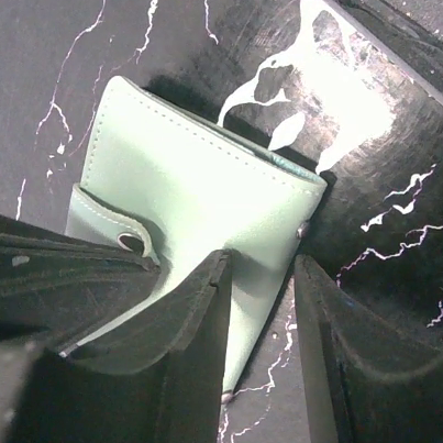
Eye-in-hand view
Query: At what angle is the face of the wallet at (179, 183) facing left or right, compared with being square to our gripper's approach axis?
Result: Left by 27°
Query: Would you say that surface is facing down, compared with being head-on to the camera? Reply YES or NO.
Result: YES
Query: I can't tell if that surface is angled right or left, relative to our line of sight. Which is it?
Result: Left
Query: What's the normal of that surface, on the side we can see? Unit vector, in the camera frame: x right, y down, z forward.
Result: (-0.47, 0.31, -0.82)
